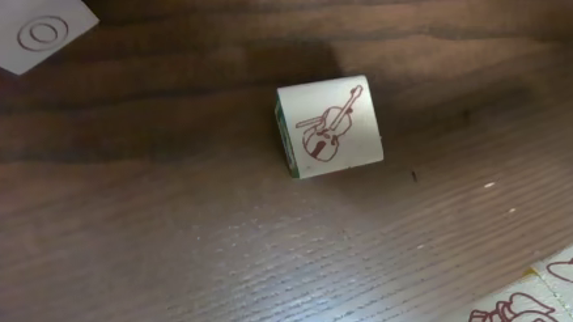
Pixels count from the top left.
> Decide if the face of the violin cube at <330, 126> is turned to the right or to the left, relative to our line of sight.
right
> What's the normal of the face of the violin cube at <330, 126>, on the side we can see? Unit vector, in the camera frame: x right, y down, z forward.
[0.07, -0.05, -1.00]
